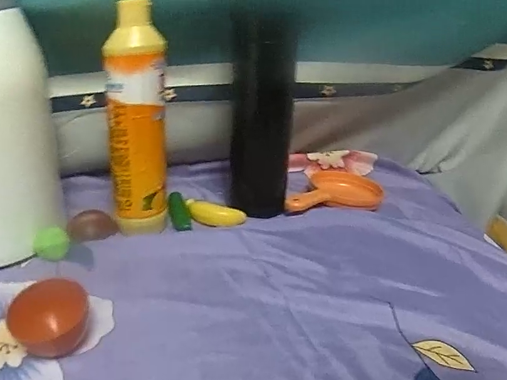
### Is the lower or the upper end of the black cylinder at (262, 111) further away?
lower

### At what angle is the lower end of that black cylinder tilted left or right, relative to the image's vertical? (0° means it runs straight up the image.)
3 deg left

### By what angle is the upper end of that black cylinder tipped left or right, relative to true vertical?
1 deg left

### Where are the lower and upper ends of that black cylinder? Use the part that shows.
(257, 218) and (267, 6)

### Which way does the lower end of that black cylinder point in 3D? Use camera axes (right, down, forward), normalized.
[-0.04, 0.93, 0.37]

